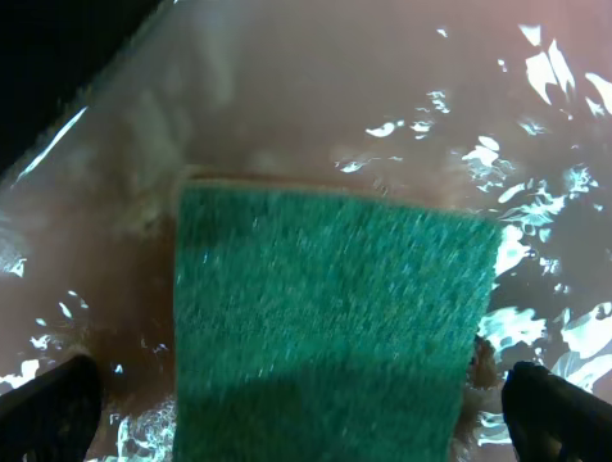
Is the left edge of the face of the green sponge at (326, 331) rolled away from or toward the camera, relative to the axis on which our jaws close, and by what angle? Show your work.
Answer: Normal (right, down, forward): (0.06, 0.10, -0.99)
Line between the fingertips: (1.00, 0.01, 0.01)
Result: toward the camera by 3°
